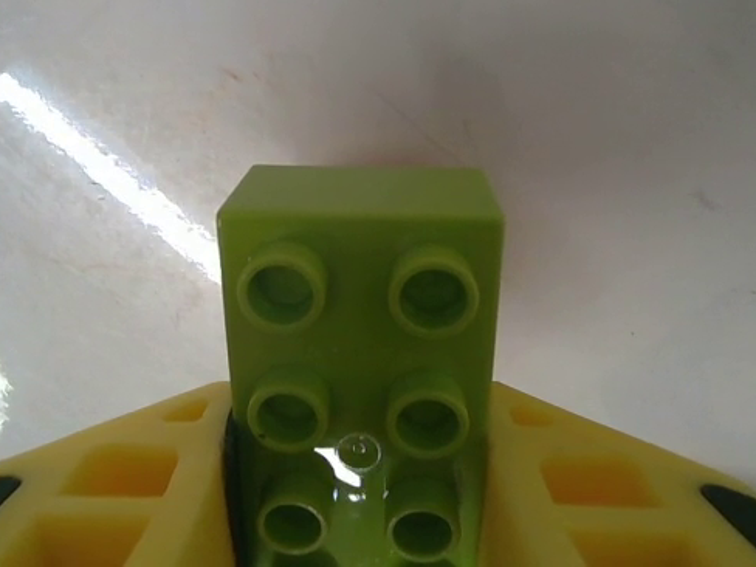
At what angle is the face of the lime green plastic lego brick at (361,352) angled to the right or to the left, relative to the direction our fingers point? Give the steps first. Normal (right, down, forward): [-0.02, 0.38, -0.92]
Fingers: [-0.03, -0.57, 0.82]
Result: 3 degrees left
